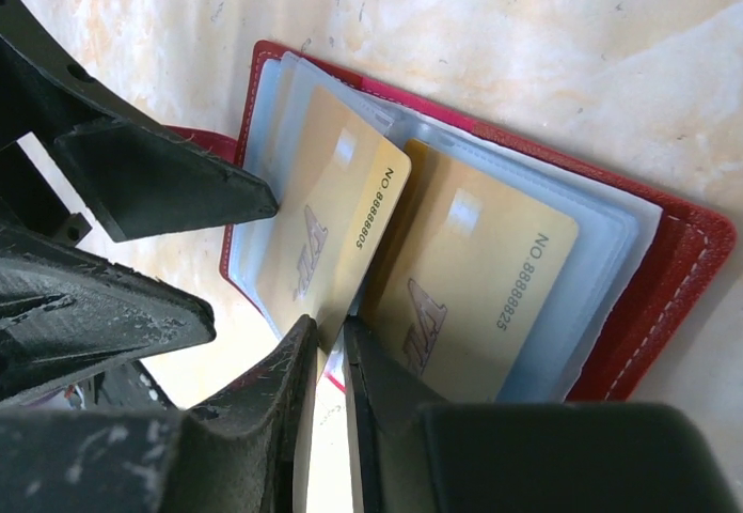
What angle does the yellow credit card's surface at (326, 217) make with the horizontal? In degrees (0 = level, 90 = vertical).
12 degrees
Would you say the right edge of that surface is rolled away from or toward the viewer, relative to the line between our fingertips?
toward
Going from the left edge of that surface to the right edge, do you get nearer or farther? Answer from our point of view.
nearer
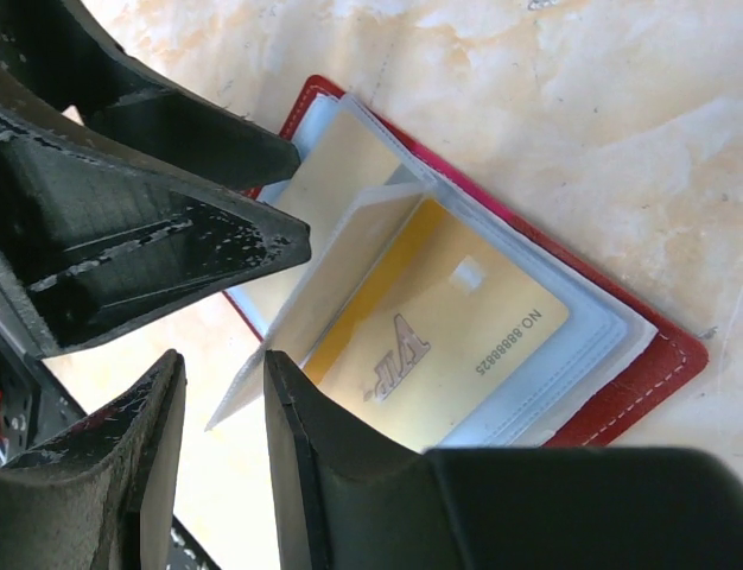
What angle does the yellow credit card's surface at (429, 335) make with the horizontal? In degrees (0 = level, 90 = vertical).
1 degree
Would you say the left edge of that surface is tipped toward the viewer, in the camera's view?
no
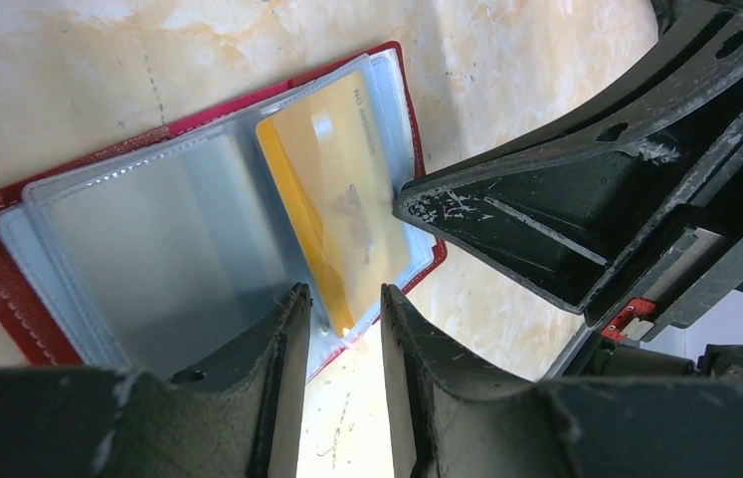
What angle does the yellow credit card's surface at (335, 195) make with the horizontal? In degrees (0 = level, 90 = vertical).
8 degrees
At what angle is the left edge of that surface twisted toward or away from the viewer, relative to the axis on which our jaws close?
49 degrees toward
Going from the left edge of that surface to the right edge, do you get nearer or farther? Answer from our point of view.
farther
